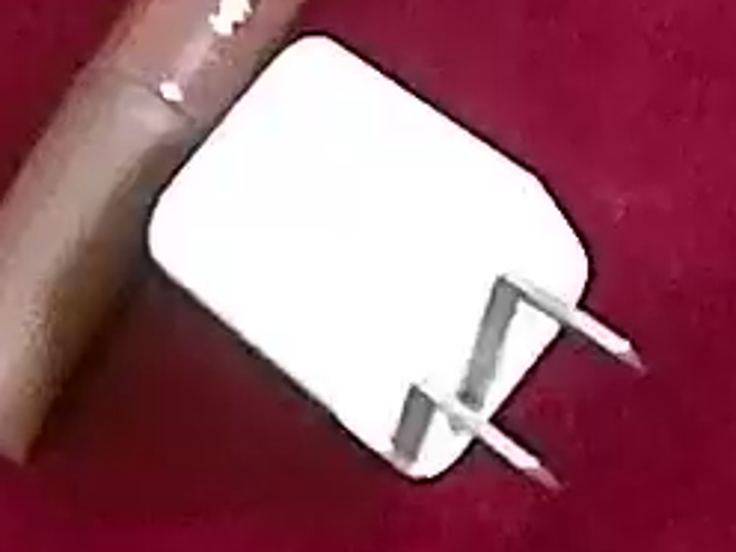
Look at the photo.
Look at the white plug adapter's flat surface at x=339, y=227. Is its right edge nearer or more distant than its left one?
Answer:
Nearer.
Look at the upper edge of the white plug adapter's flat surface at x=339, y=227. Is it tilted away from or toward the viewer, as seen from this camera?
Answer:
Away.
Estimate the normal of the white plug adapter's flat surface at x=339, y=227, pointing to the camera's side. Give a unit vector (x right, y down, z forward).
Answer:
[-0.36, -0.28, -0.89]
